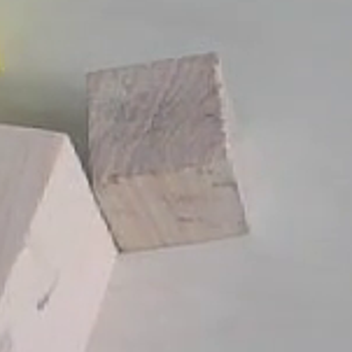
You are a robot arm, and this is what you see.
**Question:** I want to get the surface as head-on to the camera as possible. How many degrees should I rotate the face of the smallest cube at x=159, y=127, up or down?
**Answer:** turn it 36° down

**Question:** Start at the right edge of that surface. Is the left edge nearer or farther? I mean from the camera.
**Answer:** farther

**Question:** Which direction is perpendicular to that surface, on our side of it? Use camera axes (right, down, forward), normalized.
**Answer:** [-0.20, -0.54, -0.82]

